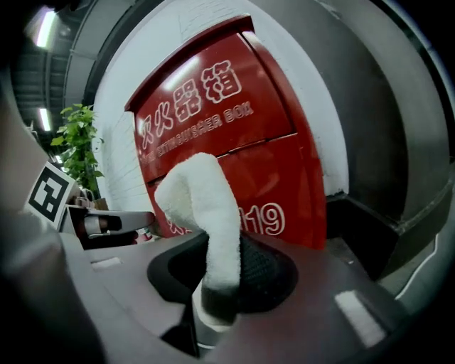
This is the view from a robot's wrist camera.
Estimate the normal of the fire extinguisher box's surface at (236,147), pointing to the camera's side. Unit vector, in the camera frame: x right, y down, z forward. x=-0.33, y=0.21, z=-0.92
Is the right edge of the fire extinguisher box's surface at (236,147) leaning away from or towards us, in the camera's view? Towards.
